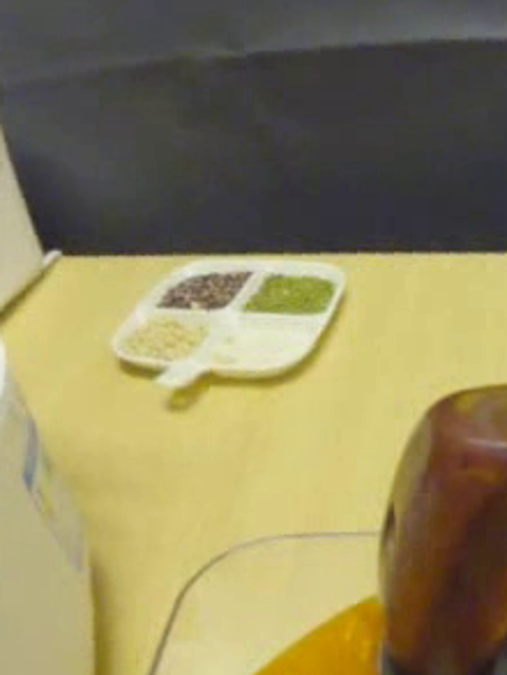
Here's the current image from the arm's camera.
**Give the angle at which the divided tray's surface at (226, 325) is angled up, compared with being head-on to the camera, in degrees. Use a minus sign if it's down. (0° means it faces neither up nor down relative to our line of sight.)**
59

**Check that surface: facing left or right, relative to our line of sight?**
left

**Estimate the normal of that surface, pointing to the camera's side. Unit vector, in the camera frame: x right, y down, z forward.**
(-0.15, -0.83, -0.53)

